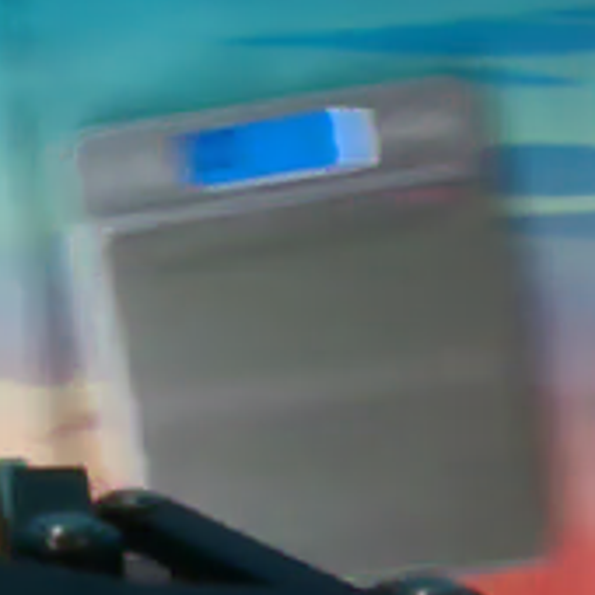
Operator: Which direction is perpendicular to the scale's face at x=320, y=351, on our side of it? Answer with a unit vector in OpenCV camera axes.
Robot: x=0.26, y=0.23, z=-0.94
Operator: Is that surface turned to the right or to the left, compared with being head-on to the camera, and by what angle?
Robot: 16 degrees right.
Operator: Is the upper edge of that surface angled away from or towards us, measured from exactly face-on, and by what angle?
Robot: 15 degrees towards.
